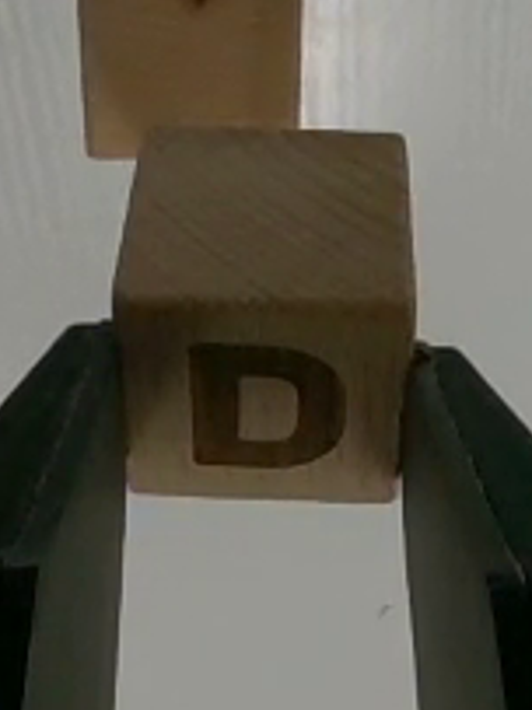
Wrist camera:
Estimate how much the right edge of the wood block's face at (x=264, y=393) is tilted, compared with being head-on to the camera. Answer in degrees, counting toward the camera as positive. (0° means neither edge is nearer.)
5

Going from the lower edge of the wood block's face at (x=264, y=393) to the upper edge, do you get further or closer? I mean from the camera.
Closer.

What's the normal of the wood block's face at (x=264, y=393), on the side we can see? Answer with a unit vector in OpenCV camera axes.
[-0.07, 0.65, -0.75]

